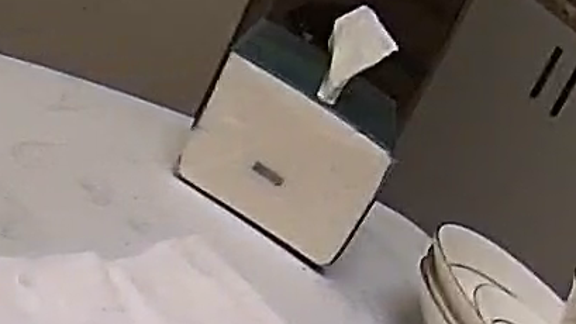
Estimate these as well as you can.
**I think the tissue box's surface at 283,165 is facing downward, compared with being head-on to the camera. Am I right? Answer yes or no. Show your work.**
Normal (right, down, forward): (-0.11, 0.24, -0.96)
Result: yes

